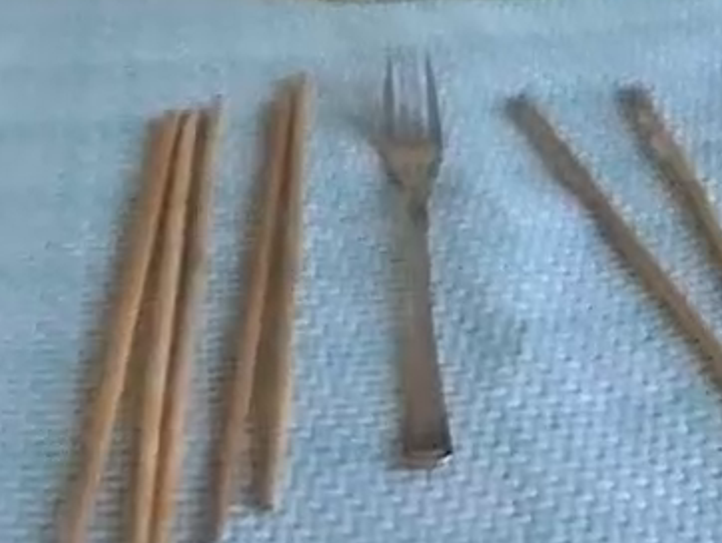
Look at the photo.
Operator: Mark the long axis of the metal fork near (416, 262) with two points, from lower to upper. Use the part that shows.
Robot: (423, 468) and (406, 55)
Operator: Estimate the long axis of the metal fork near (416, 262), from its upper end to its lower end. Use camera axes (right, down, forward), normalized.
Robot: [0.00, 0.69, -0.72]
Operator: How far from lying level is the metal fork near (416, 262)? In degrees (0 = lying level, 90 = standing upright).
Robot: 0 degrees
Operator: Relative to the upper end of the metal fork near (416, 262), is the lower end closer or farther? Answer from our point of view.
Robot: Closer
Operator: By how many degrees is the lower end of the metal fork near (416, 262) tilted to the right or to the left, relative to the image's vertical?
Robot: 2 degrees right
